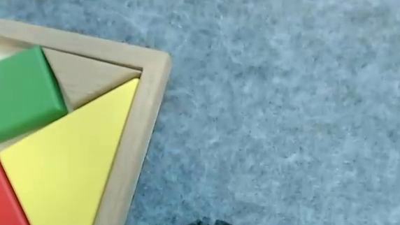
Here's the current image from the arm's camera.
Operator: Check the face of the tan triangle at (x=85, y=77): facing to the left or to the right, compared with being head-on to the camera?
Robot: left
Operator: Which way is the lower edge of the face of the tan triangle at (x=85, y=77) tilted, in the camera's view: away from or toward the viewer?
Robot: toward
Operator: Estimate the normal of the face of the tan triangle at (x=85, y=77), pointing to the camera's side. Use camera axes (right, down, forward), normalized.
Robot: [-0.12, -0.37, -0.92]
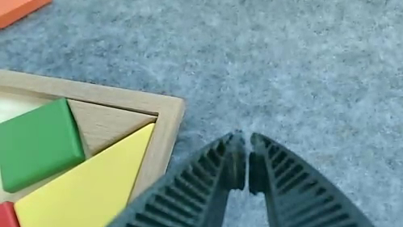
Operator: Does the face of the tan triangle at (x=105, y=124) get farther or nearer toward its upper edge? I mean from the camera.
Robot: farther
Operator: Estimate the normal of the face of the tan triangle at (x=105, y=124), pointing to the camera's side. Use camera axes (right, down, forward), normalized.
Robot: [-0.18, -0.40, -0.90]
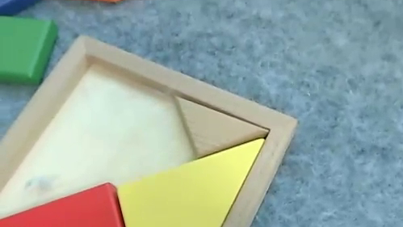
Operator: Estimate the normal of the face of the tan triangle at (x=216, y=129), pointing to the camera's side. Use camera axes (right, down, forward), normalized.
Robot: [-0.17, -0.49, -0.85]
